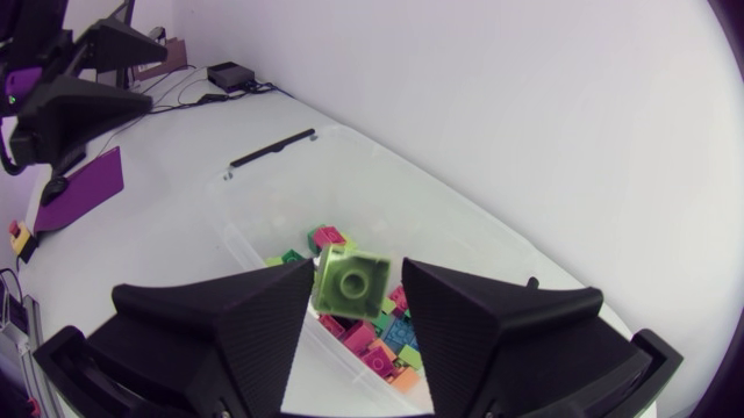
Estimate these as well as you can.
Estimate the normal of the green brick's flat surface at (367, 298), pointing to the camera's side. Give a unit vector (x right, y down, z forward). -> (0.11, -0.05, -0.99)
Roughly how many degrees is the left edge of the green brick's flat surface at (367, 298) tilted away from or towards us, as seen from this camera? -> towards us by 5 degrees
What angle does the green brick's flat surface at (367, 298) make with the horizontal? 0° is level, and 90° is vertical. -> 41 degrees
